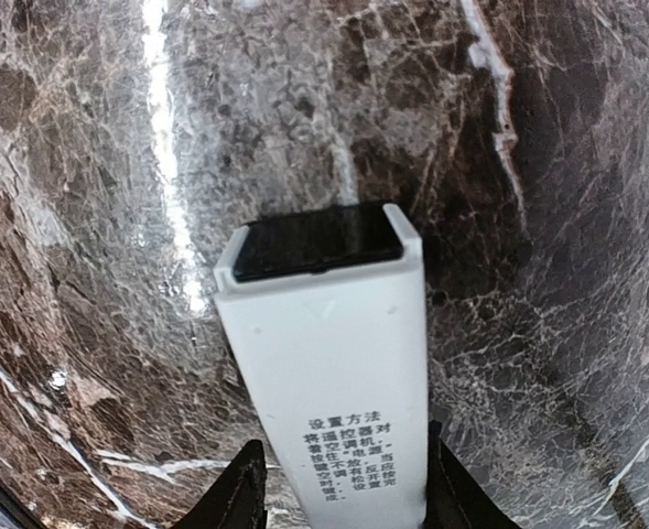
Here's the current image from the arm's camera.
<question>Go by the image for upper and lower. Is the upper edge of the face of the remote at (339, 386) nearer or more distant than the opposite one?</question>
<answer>nearer</answer>
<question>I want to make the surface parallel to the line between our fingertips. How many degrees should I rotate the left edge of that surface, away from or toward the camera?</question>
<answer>turn it 3° away from the camera</answer>
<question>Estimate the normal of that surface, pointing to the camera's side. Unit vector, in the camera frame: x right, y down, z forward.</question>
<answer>(0.00, 0.42, -0.91)</answer>
